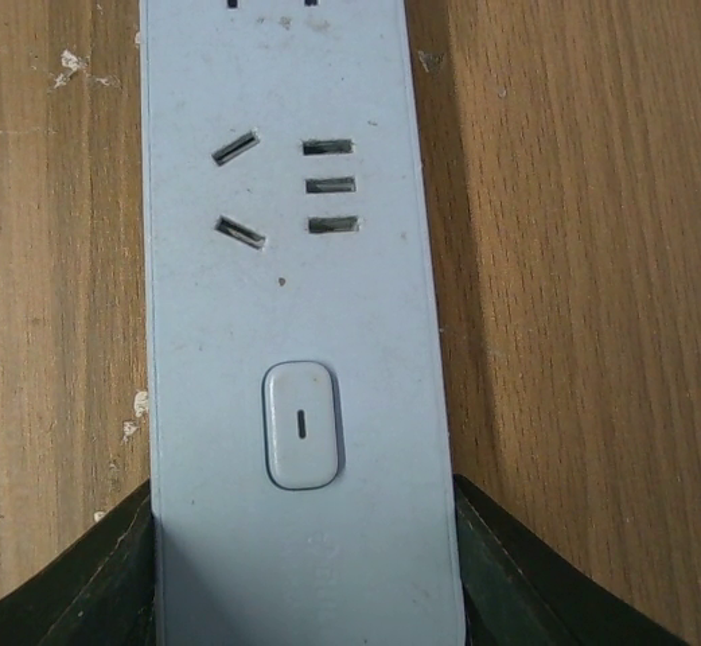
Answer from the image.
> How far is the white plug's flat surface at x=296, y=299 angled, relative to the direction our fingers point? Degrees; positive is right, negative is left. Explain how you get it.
Normal (right, down, forward): [0.13, -0.17, -0.98]
Fingers: [-0.08, -0.44, 0.90]
Result: 4
